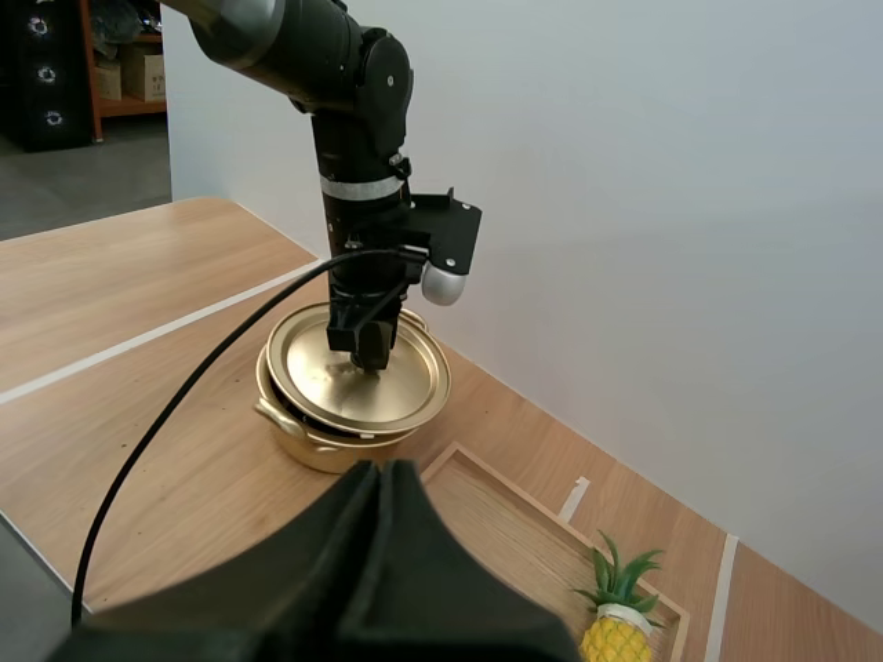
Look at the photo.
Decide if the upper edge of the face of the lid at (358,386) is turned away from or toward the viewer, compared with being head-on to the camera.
Away
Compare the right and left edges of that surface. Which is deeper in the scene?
Right
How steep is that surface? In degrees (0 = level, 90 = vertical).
5°
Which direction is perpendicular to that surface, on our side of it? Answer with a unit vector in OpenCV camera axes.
[0.37, -0.73, -0.58]
